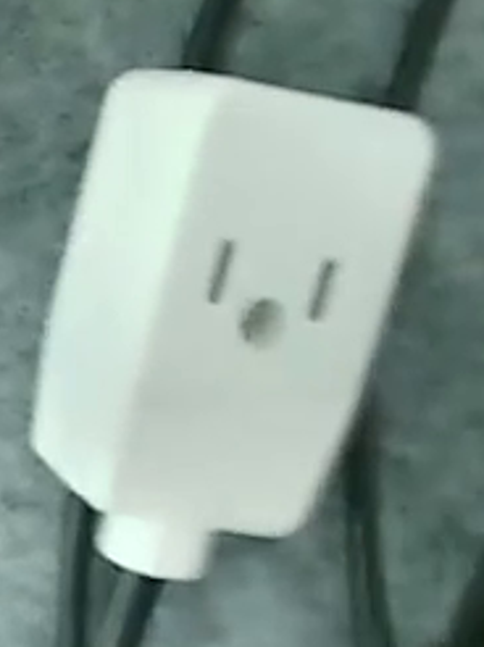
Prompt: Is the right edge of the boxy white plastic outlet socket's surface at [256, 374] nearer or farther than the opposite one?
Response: Farther.

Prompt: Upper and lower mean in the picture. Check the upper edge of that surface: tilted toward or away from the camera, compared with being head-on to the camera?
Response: Toward.

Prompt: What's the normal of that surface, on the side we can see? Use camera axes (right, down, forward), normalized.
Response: (0.41, 0.29, -0.86)

